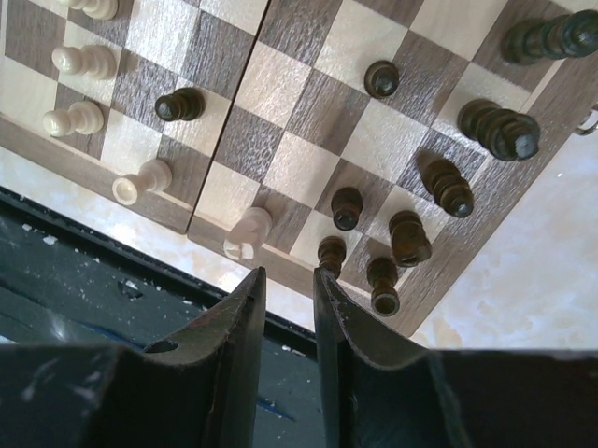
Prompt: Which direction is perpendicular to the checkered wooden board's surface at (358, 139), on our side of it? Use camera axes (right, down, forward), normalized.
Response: (-0.15, 0.40, -0.91)

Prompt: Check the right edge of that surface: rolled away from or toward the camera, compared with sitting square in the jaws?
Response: toward the camera

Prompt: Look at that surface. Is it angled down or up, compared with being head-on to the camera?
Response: down

